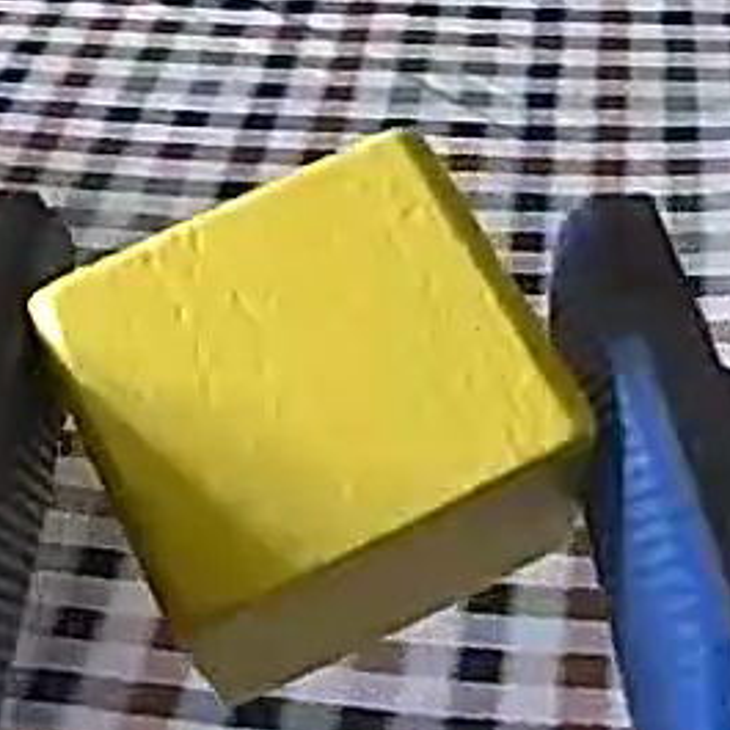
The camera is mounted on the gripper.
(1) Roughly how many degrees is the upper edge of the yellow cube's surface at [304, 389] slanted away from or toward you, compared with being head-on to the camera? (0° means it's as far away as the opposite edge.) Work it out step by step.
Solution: Normal (right, down, forward): [-0.06, -0.28, -0.96]
Result: 15° away
